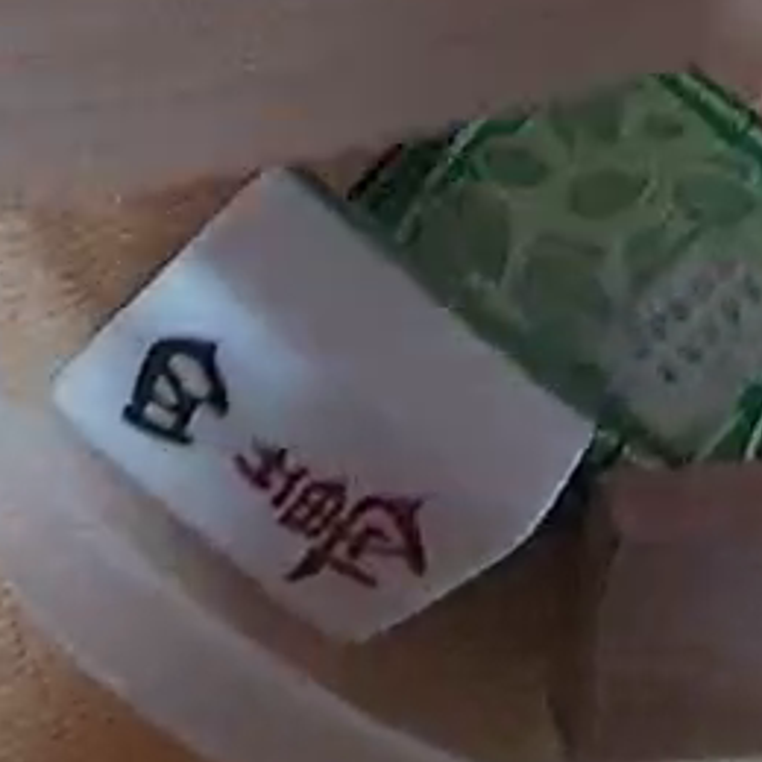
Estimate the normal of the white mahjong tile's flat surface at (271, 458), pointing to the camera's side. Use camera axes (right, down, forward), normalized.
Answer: (-0.38, 0.50, -0.77)
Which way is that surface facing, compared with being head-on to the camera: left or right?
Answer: left
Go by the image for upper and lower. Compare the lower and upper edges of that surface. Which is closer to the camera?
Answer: the upper edge
